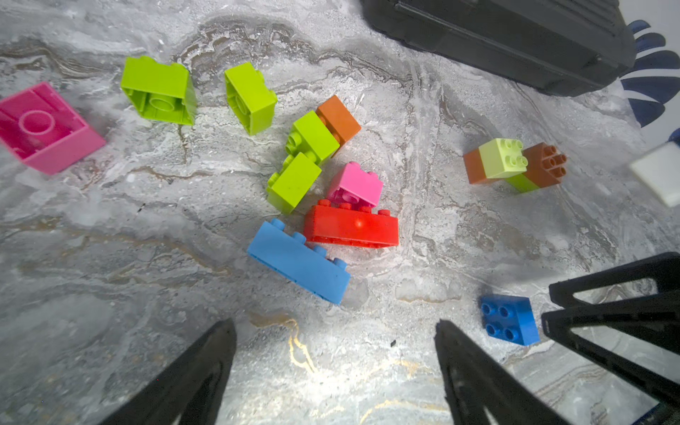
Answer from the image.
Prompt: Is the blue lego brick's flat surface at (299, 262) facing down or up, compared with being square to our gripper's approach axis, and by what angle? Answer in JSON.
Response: {"direction": "up", "degrees": 40}

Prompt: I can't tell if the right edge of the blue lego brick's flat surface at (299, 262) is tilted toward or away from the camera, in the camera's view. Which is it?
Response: away

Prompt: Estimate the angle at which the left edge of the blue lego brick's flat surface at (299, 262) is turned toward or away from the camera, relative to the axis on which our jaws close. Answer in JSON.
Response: {"direction": "toward", "degrees": 20}

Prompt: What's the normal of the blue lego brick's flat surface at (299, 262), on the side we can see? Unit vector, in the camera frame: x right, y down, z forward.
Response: [0.35, -0.18, -0.92]

